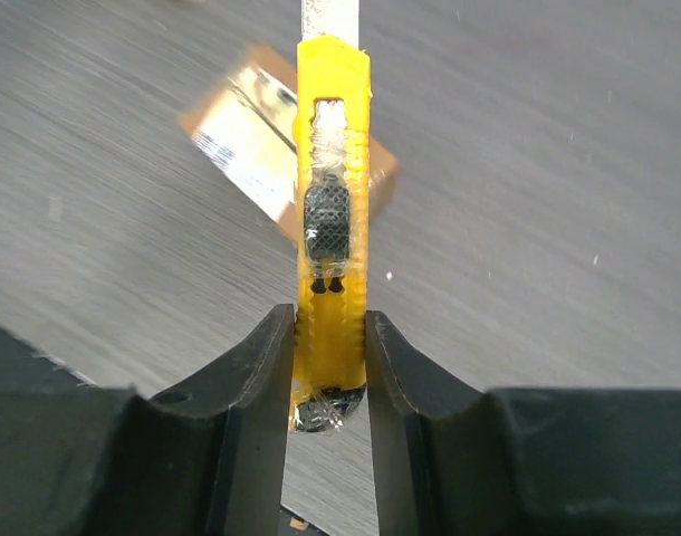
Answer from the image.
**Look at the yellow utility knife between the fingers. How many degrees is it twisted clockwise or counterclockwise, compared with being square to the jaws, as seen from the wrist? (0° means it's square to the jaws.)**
0°.

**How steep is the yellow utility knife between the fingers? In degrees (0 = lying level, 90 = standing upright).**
18°.

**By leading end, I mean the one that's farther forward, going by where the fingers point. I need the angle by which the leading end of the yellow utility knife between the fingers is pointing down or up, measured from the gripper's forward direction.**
Up by 47°.

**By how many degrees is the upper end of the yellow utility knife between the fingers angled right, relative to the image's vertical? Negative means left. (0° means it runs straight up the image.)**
1

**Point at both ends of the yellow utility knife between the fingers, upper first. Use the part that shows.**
(334,0) and (330,431)

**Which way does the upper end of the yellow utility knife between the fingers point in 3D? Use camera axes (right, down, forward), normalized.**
(0.01, -0.99, -0.13)

